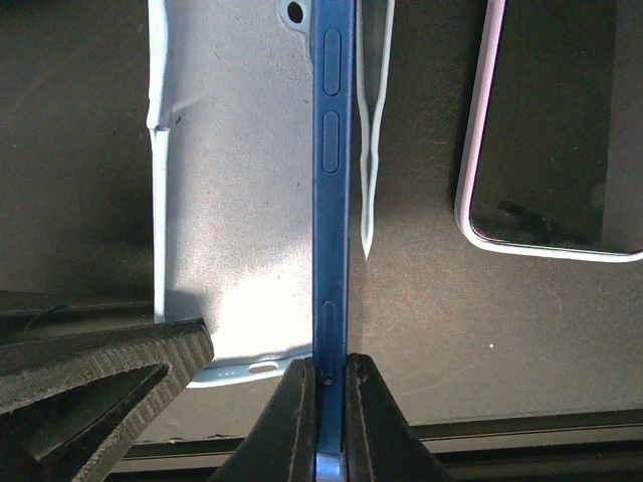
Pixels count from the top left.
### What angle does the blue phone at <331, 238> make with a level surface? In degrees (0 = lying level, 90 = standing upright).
5 deg

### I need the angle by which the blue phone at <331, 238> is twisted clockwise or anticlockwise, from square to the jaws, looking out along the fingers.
Clockwise by 1 deg

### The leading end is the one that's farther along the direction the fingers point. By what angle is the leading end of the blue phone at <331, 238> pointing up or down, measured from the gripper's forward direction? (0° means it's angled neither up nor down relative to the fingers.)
Up by 75 deg

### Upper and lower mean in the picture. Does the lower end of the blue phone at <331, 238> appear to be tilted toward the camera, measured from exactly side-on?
No

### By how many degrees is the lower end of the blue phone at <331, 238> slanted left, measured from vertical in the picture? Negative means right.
1

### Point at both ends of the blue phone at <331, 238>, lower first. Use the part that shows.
<329, 474> and <333, 0>

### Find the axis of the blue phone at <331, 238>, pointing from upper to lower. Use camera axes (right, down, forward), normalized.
x=0.00, y=0.98, z=0.19

